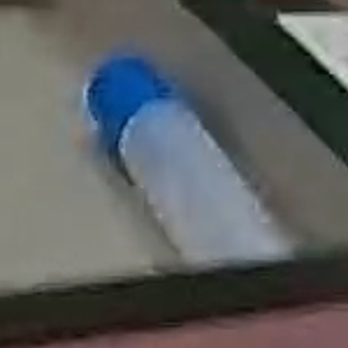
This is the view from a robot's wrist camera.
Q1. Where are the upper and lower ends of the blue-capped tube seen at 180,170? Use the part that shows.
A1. 92,67 and 265,276

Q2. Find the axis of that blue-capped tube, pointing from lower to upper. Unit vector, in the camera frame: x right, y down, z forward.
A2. x=-0.46, y=-0.53, z=0.71

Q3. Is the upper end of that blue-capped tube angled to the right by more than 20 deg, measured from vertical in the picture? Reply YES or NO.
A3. NO

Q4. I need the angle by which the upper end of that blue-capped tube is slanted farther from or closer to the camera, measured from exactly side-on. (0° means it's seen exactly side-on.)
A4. 46 deg farther from the camera

